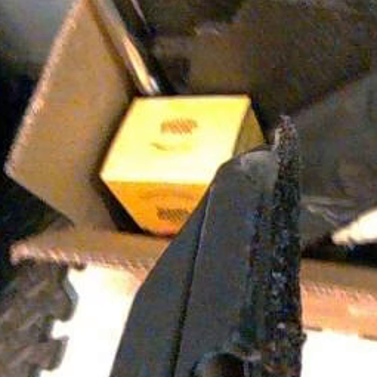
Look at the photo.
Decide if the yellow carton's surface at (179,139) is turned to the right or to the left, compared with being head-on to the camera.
to the left
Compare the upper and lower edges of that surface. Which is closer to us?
the lower edge
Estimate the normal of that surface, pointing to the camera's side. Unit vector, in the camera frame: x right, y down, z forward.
(-0.33, -0.49, -0.80)
